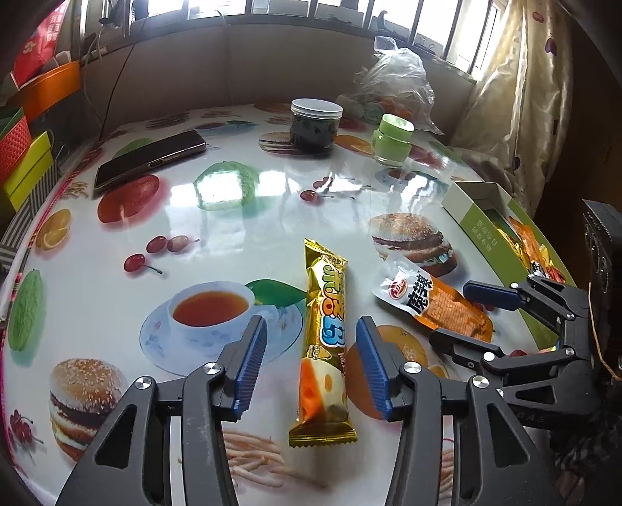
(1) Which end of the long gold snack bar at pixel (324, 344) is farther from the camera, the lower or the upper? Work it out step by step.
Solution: Ends: upper (325, 238); lower (321, 447)
Axis, lower to upper (right, down, forward): x=0.04, y=-0.74, z=0.67
Result: Upper
